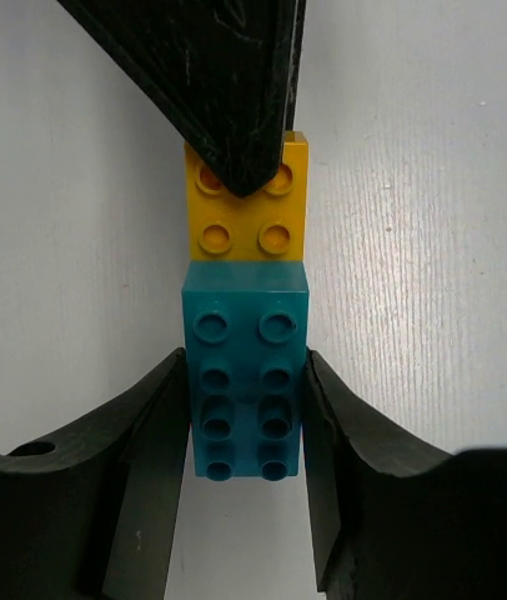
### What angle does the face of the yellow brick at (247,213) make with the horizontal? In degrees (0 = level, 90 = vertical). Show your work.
Normal (right, down, forward): x=-0.05, y=0.46, z=-0.89
Up: x=-0.10, y=-0.01, z=-0.99
Result: 28 degrees

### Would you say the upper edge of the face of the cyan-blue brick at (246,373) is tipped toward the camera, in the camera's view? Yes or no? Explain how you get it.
Normal (right, down, forward): x=-0.04, y=0.42, z=-0.91
Result: Yes

